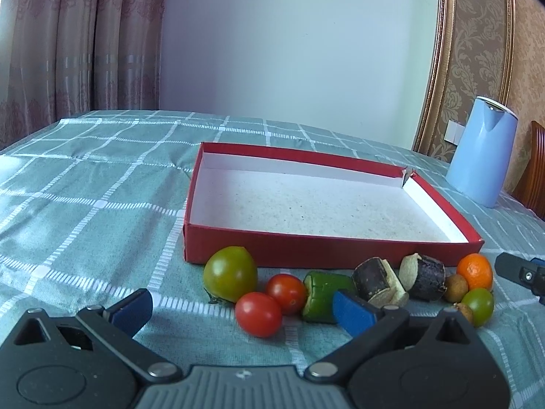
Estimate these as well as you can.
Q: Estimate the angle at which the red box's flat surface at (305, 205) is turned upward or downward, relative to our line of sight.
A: Up by 61 deg.
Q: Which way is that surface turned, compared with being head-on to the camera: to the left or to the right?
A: Right.
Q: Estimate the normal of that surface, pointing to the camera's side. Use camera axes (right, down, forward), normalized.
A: x=0.18, y=-0.85, z=-0.49
